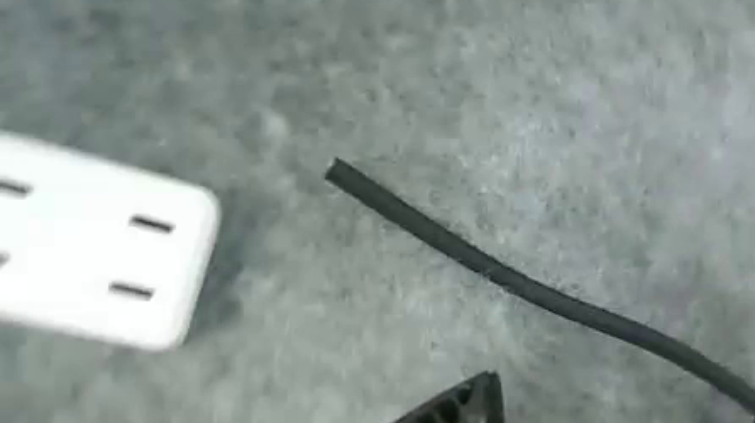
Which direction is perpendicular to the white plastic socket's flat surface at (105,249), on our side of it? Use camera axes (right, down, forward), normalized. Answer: [0.21, -0.16, -0.96]
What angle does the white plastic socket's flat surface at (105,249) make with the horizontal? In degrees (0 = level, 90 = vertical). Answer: 4°.
